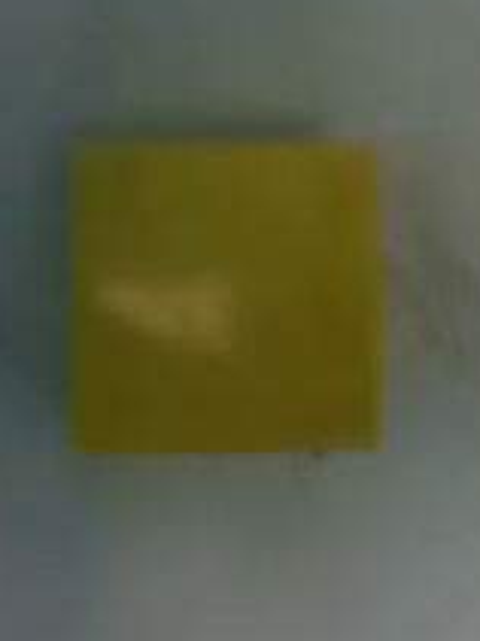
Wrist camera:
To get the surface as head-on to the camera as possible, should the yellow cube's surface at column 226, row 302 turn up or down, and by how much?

Turn it 1 degree up.

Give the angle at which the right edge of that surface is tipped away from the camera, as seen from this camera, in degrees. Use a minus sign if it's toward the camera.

5

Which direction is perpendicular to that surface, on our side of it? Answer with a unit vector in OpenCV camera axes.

(0.10, 0.03, -1.00)

